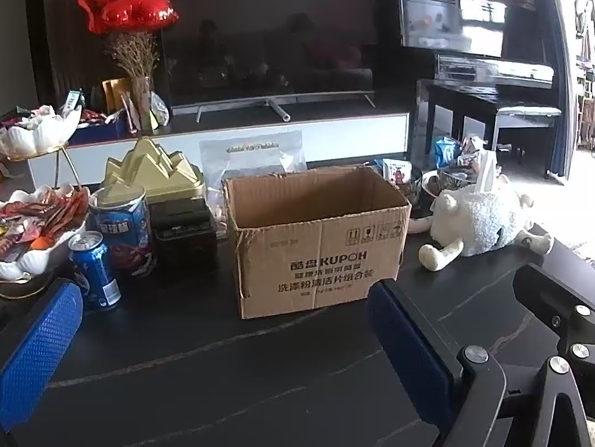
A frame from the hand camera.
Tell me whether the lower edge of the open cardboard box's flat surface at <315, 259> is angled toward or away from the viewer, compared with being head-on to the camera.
Away from the viewer.
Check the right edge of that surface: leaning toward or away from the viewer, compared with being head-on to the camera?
Away from the viewer.
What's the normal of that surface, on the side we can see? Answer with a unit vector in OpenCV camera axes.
x=0.25, y=0.52, z=-0.81
